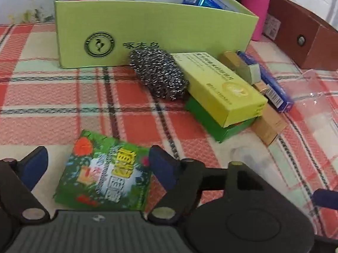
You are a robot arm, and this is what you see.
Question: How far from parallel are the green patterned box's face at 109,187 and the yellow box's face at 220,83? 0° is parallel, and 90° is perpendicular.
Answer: 35 deg

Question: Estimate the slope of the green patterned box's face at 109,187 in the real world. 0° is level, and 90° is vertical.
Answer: 25 deg

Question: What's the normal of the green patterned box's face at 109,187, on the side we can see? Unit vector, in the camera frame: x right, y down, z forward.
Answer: [0.18, -0.23, -0.95]

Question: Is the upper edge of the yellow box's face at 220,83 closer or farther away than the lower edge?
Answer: farther away

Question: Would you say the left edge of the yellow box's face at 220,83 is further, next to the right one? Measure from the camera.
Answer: no

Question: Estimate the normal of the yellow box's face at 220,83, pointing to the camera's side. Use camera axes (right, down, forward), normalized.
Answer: [0.20, -0.74, -0.64]

